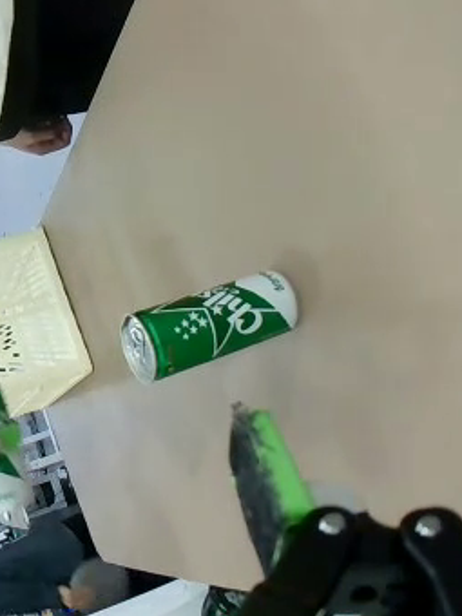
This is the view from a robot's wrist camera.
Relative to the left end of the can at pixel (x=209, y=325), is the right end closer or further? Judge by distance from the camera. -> Further.
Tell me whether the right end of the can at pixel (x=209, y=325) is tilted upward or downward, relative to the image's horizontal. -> Upward.
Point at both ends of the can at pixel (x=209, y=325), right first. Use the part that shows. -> (x=294, y=294) and (x=125, y=355)
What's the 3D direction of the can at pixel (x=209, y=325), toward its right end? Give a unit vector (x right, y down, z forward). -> [0.80, -0.28, 0.53]
